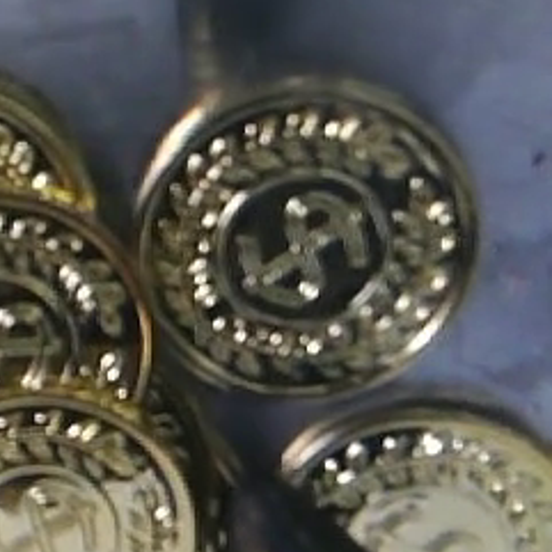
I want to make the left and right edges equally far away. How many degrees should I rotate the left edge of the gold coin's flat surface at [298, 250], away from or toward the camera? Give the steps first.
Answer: Normal (right, down, forward): x=0.12, y=0.35, z=-0.93
Result: turn it away from the camera by 8 deg
